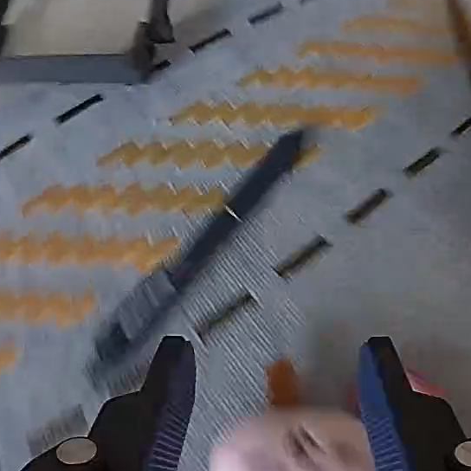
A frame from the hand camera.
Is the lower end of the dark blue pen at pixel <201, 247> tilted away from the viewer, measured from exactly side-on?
No.
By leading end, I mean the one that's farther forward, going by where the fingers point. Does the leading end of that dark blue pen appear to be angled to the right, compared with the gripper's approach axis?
Yes.
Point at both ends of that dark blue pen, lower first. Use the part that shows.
<96, 364> and <307, 132>
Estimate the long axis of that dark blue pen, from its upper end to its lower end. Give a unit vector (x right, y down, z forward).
x=-0.61, y=0.69, z=-0.38
